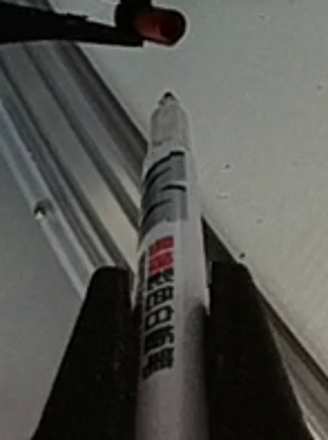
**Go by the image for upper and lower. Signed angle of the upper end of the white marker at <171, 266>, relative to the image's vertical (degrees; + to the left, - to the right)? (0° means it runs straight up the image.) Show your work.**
Ends: upper <169, 94>; lower <172, 439>
Result: 0

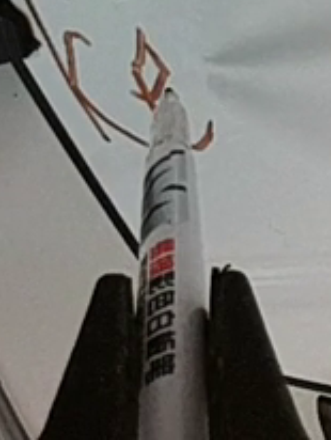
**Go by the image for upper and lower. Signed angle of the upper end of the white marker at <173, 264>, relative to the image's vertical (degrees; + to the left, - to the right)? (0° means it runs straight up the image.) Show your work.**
Ends: upper <170, 90>; lower <177, 439>
Result: 1

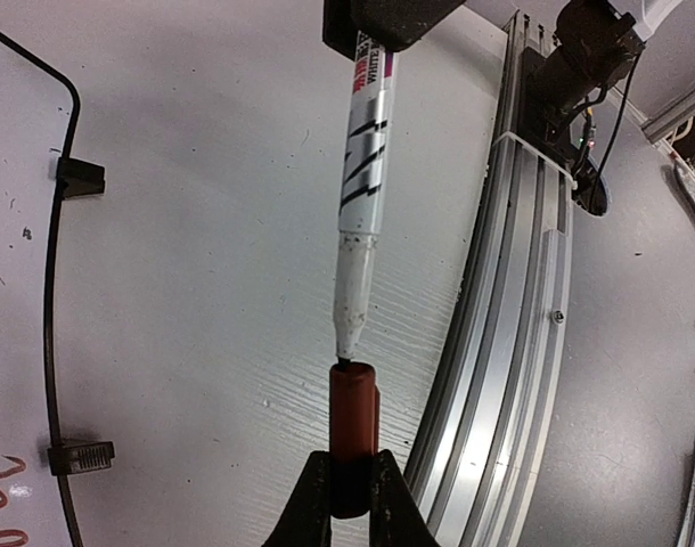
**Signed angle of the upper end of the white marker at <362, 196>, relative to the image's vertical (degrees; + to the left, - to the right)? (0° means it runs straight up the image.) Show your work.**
Ends: upper <379, 34>; lower <344, 358>
Result: -6

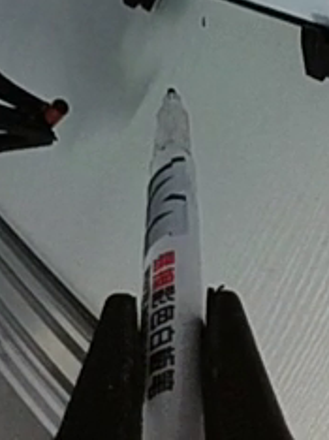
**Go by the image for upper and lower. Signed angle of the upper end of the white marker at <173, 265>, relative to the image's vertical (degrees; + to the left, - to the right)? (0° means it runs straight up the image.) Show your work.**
Ends: upper <172, 91>; lower <175, 439>
Result: 0

